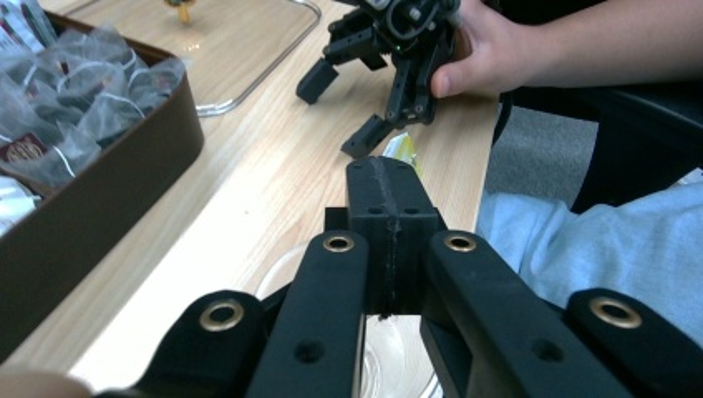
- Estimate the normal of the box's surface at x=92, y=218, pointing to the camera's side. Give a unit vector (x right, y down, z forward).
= x=0.92, y=0.36, z=-0.13
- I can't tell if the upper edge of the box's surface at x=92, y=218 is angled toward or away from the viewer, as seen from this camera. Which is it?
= toward the viewer
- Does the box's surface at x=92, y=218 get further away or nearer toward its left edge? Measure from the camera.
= nearer
